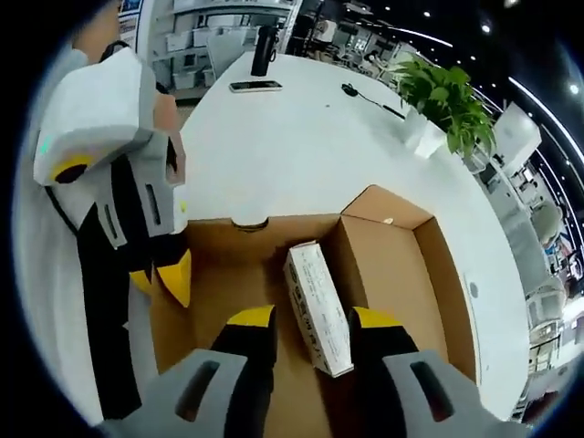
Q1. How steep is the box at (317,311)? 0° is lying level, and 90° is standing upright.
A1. 0 degrees

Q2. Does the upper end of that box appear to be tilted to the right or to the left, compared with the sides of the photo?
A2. to the left

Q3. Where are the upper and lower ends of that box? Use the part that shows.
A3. (297,244) and (338,376)

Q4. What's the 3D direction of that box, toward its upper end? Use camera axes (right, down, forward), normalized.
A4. x=-0.24, y=-0.84, z=0.49

